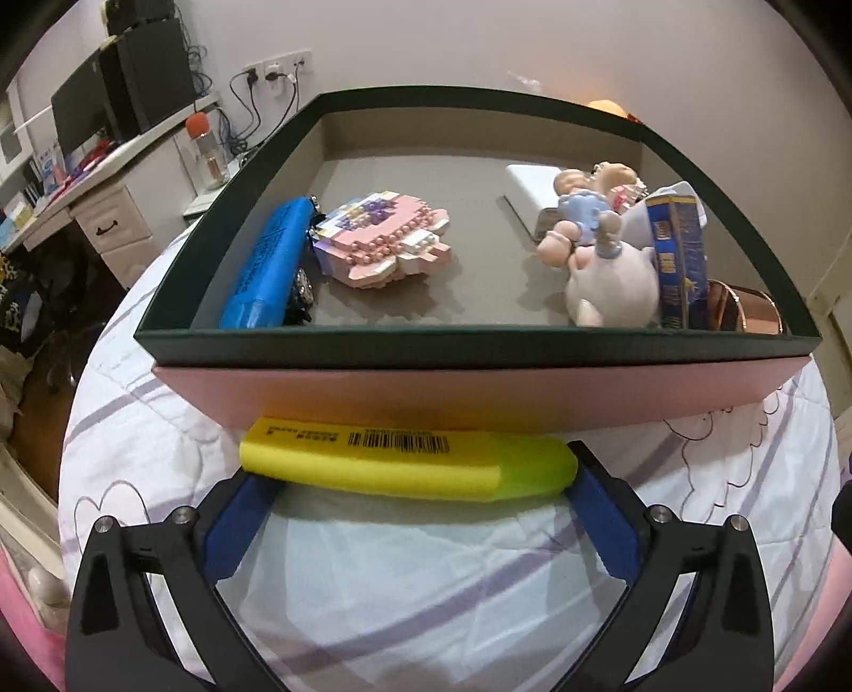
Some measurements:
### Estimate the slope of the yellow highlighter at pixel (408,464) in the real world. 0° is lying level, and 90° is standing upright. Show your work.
Ends: left (240,442); right (577,465)
Axis, right to left (right, down, forward): (-1.00, -0.08, -0.05)
Up: (0.02, -0.54, -0.84)
Result: 4 degrees

